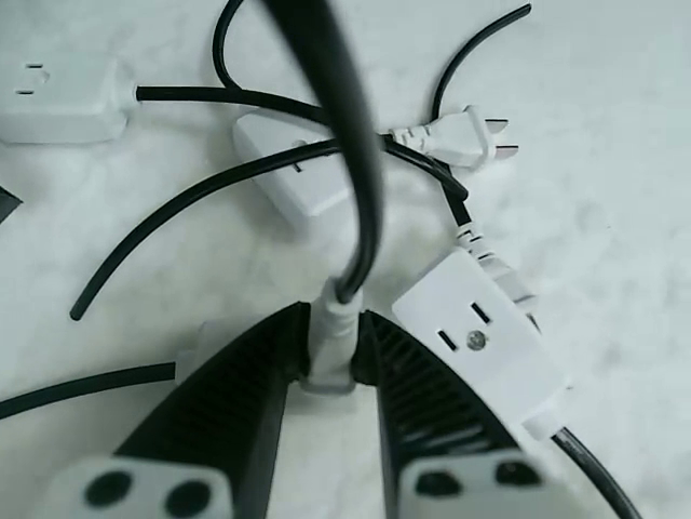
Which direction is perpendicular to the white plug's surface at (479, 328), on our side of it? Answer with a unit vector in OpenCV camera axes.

[-0.10, -0.16, -0.98]

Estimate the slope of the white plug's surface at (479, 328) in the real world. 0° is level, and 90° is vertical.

15°

